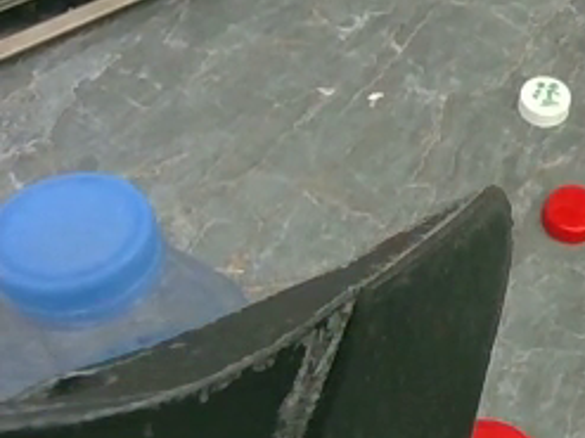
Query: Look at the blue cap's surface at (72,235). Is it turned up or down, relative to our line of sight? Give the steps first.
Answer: Normal (right, down, forward): [-0.06, -0.50, -0.86]
Result: up
